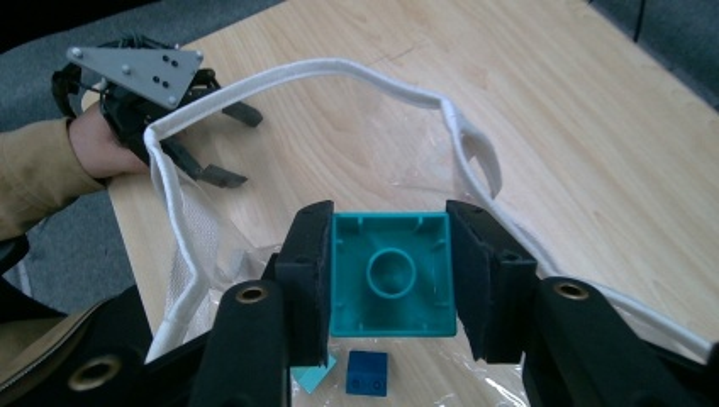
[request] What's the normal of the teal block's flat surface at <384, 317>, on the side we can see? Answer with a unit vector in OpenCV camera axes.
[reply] [0.02, -0.28, -0.96]
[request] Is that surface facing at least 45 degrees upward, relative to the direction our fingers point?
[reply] no
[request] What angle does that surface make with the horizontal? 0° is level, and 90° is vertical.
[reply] 7 degrees
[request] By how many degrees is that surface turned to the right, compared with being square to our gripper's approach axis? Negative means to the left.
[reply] 0
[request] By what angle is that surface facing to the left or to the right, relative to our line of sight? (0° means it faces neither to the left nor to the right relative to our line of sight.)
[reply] 5 degrees right
